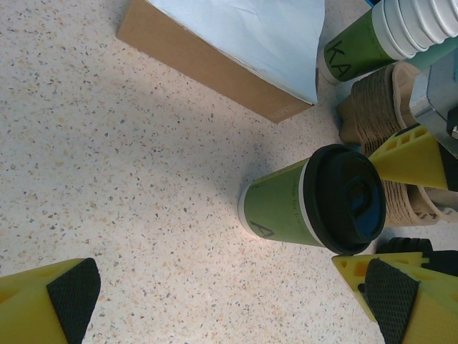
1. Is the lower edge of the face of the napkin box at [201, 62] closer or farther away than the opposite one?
farther away
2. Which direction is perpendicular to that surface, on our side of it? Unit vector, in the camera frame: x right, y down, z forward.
[-0.18, 0.94, -0.29]
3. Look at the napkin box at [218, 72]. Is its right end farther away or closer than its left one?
farther away
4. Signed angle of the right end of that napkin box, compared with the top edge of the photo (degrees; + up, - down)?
-30
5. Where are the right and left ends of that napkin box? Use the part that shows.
[301, 121] and [122, 16]
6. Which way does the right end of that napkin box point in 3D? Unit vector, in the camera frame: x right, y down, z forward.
[0.81, 0.31, 0.50]
